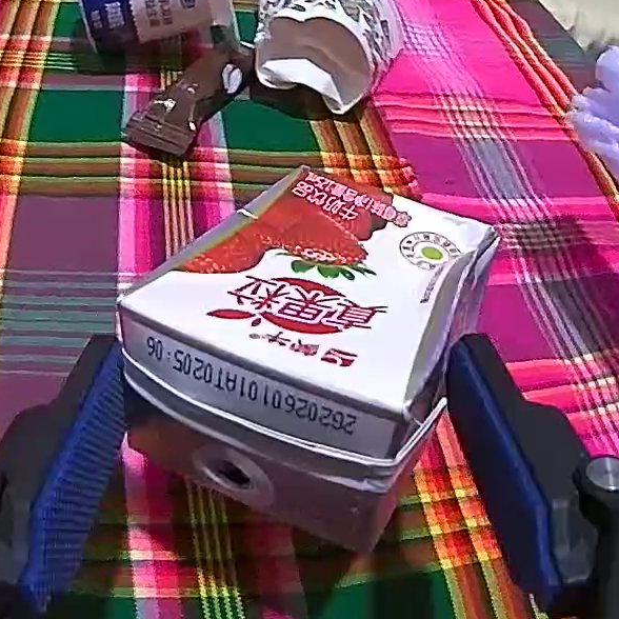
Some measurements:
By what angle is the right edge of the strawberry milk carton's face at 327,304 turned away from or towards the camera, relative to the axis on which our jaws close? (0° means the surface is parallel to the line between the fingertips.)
8° away

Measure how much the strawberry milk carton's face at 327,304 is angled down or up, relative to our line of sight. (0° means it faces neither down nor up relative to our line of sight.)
54° up

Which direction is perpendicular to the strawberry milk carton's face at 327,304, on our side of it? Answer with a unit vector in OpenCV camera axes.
x=0.16, y=-0.79, z=-0.59

